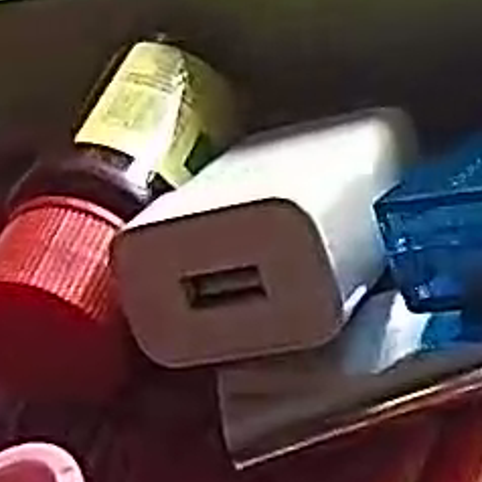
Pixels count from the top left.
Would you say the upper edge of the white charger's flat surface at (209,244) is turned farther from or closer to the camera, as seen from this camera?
Closer to the camera.

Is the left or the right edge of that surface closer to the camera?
The right edge.

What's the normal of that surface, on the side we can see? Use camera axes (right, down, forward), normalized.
x=-0.42, y=0.38, z=-0.82

